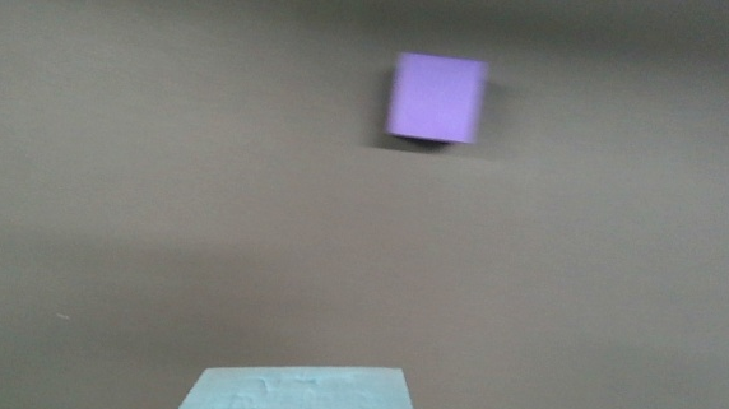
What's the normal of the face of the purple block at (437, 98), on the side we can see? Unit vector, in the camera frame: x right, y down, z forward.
x=-0.01, y=0.23, z=-0.97
